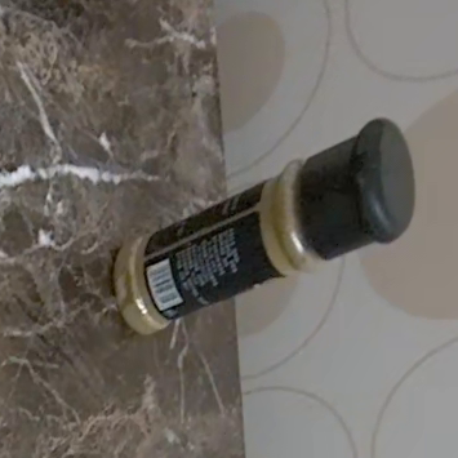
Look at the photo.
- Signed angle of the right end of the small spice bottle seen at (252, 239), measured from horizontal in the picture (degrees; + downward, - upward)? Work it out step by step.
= Ends: right (413, 170); left (116, 298)
Result: -23
